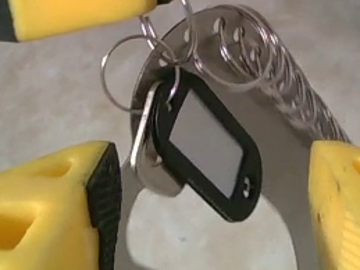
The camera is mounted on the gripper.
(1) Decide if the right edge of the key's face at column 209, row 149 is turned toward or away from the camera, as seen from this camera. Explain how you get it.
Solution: Normal (right, down, forward): x=0.64, y=0.08, z=-0.76
Result: Away
